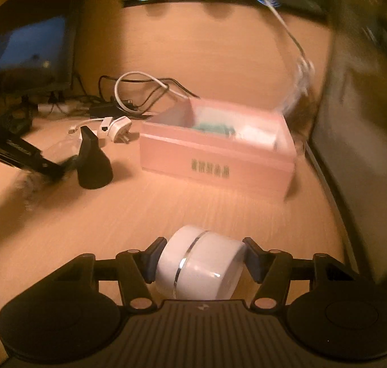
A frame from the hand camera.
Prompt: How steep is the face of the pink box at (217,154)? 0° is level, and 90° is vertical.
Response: 86°.

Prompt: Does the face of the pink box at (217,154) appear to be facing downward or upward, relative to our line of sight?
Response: Downward.

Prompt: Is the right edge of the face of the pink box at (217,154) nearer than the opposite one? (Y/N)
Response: Y

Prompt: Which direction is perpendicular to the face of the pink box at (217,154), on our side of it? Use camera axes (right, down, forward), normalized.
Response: (-0.27, 0.48, -0.84)

